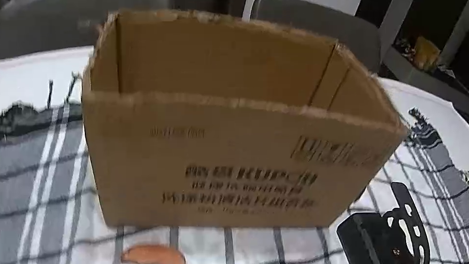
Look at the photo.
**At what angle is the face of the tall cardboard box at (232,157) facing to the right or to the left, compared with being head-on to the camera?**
to the right by 11 degrees

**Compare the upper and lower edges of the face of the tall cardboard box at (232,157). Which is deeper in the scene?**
the lower edge

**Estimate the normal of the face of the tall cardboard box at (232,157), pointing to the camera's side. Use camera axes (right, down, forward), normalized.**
[0.13, 0.68, -0.72]

